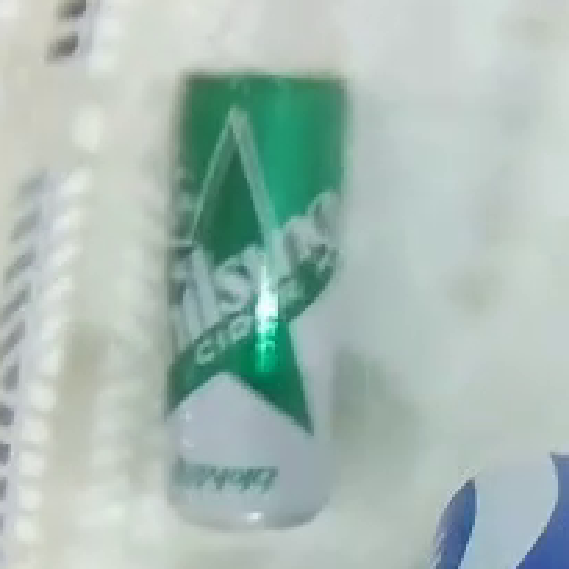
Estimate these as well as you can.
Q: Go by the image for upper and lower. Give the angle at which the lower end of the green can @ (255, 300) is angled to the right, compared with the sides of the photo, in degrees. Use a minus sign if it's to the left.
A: -2
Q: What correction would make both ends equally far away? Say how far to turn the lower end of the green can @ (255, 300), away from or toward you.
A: Turn it 3 degrees toward me.
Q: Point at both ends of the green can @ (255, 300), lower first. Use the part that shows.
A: (249, 526) and (268, 74)
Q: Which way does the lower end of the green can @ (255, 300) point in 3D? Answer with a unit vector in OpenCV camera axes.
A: x=-0.04, y=1.00, z=0.03
